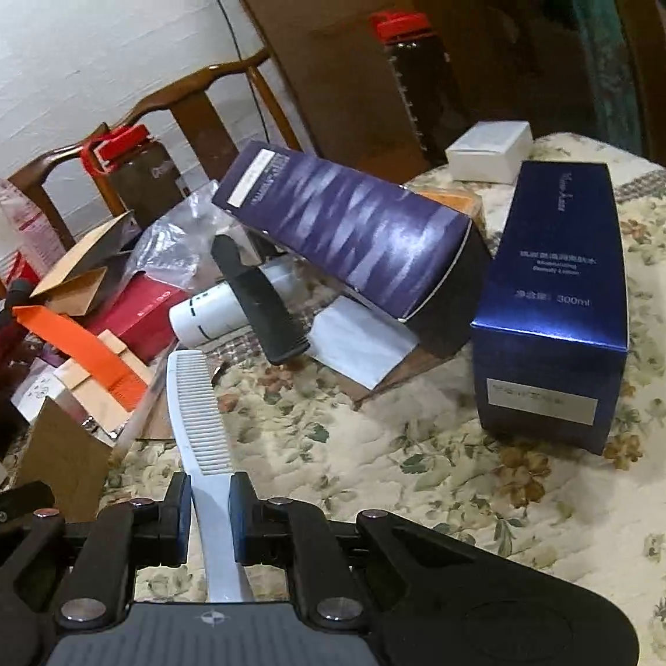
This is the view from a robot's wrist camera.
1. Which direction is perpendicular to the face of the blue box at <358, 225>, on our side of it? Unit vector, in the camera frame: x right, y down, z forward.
x=-0.55, y=-0.29, z=-0.78
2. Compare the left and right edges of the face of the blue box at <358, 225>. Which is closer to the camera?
Right.
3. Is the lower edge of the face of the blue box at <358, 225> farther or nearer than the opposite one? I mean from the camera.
Nearer.
